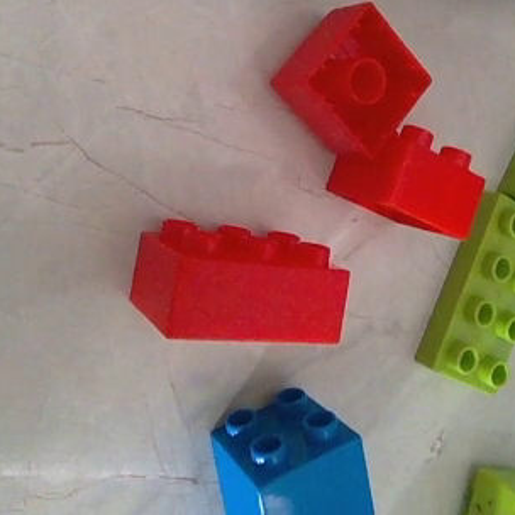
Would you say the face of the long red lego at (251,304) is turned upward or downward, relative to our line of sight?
downward
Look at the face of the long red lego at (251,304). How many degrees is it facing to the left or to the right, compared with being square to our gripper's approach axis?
to the right by 27°
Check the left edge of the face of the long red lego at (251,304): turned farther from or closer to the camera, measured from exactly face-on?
closer to the camera
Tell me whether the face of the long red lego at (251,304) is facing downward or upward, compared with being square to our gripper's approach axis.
upward
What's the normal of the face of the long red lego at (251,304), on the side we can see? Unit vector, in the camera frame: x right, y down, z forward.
(0.42, 0.22, -0.88)
